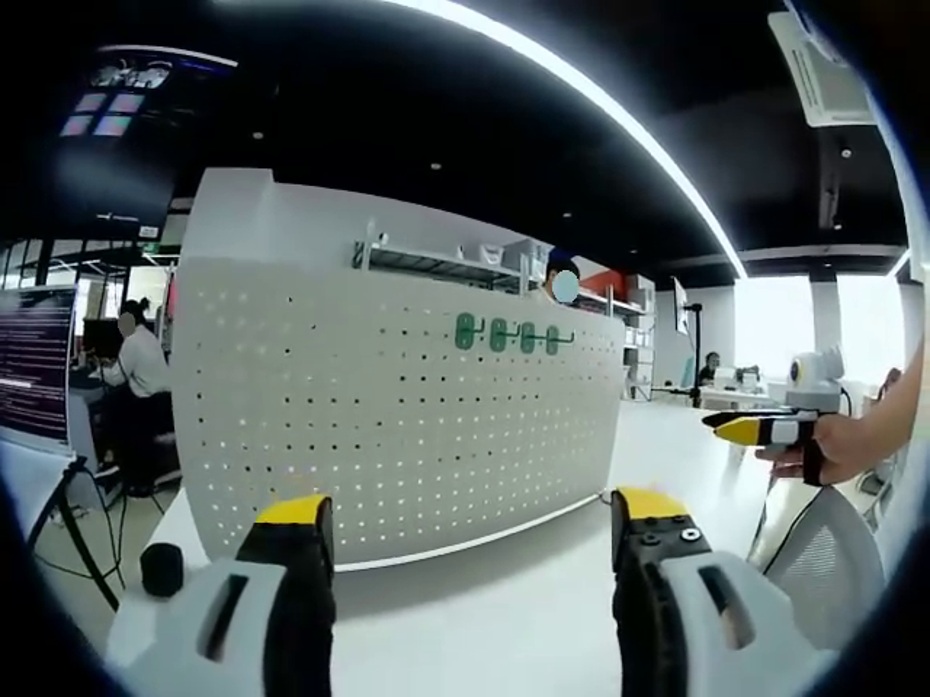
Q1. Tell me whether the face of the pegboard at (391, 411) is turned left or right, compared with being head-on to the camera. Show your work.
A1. Normal (right, down, forward): (0.50, 0.03, -0.87)
Result: Right

